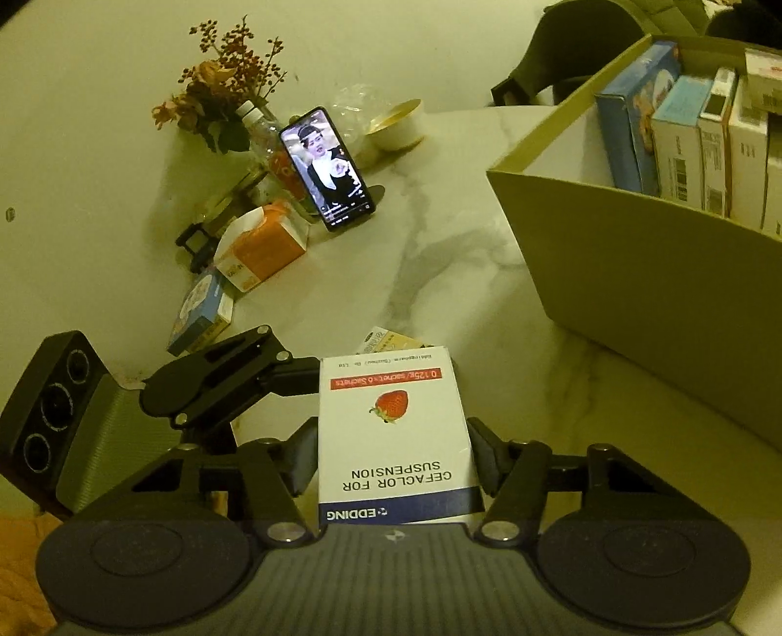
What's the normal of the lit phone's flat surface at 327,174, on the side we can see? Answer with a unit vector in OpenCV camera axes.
[-0.23, 0.40, -0.89]

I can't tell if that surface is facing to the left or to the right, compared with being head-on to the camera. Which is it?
To the left

